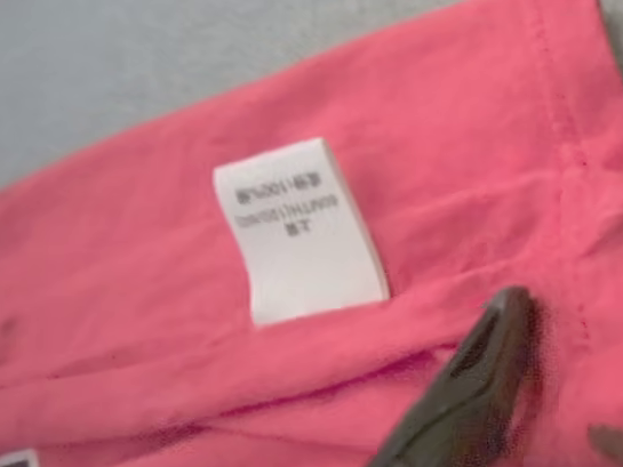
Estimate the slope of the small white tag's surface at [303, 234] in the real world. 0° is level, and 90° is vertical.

46 degrees

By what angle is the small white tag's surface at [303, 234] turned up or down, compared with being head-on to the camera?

26 degrees down

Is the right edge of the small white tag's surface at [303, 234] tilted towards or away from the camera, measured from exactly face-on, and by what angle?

34 degrees towards

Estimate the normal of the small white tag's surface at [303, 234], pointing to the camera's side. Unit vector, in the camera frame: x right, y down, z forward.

(-0.50, 0.37, -0.78)

